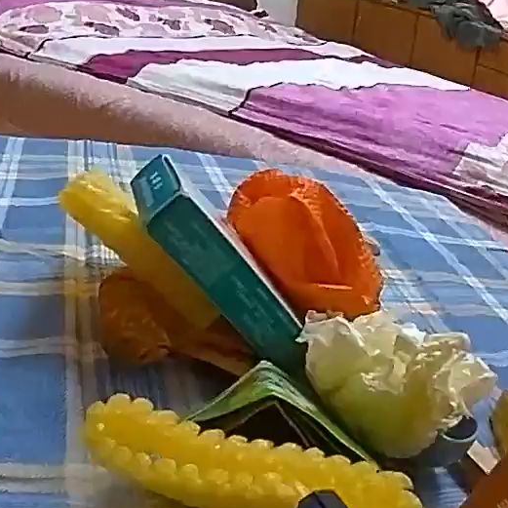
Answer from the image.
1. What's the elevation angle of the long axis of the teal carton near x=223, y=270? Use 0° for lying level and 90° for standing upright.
41 degrees.
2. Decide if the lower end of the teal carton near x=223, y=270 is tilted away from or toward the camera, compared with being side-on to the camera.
Away.
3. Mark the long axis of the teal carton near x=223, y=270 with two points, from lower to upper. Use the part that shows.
x=306, y=371 and x=135, y=173
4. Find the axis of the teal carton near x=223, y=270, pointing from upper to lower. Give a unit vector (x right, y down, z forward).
(0.59, 0.71, 0.38)
